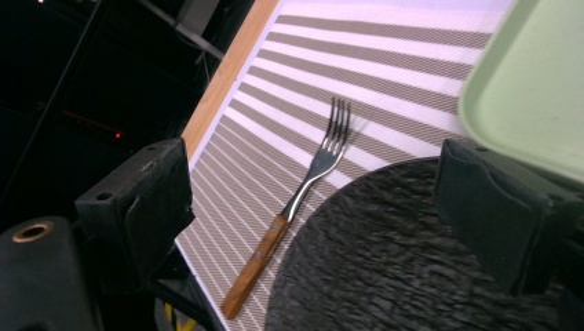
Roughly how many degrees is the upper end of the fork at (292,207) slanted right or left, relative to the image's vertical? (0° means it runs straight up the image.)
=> 33 deg right
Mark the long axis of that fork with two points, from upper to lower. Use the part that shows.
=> (357,107) and (222,315)
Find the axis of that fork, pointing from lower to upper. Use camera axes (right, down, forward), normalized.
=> (0.54, -0.84, -0.02)
